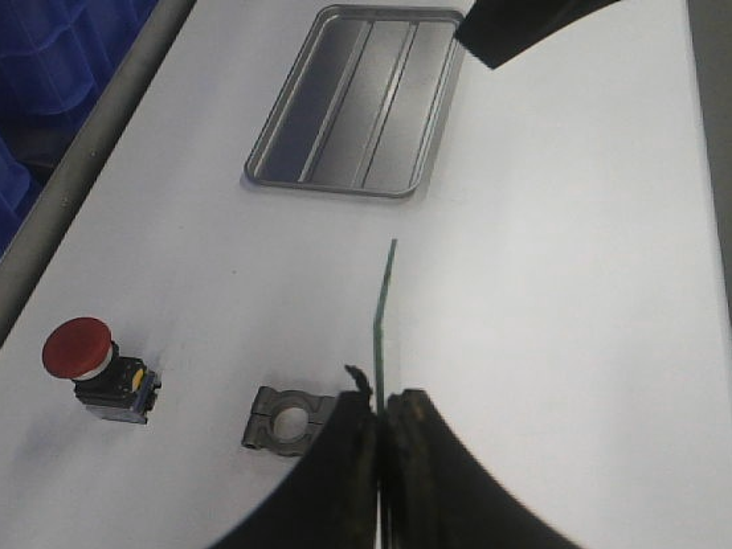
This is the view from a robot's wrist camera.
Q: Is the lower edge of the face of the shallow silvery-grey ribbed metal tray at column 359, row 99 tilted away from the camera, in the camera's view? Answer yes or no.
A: no
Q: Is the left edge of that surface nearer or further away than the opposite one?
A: further away
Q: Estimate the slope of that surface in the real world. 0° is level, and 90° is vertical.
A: 1°
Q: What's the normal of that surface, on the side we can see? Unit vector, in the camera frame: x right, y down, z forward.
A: x=-0.13, y=-0.58, z=-0.80
